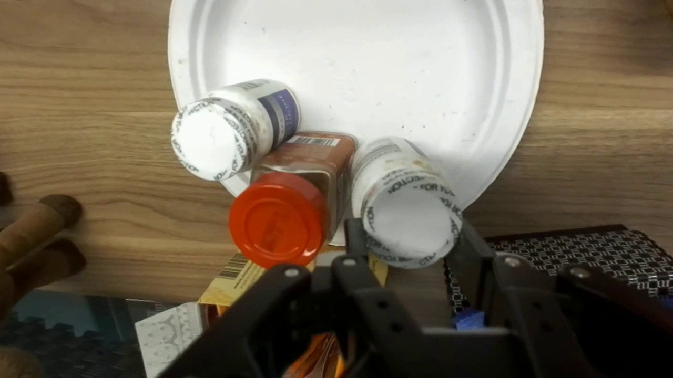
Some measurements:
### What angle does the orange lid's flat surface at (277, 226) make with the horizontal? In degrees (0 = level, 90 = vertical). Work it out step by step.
Normal (right, down, forward): (-0.19, 0.36, -0.91)
Up: (-0.20, 0.36, -0.91)
Result: 0°.

